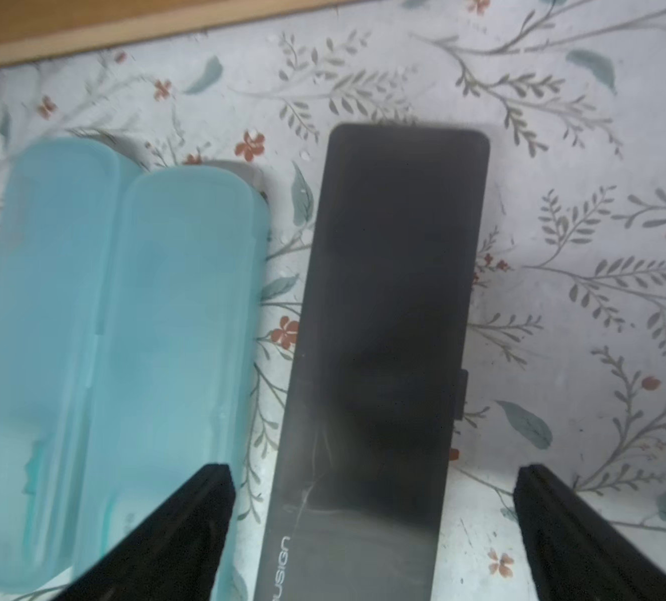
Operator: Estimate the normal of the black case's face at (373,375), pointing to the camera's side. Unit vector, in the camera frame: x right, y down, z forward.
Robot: (-0.27, -0.09, -0.96)
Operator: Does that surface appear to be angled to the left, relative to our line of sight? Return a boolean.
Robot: True
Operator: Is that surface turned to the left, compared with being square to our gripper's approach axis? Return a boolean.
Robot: True
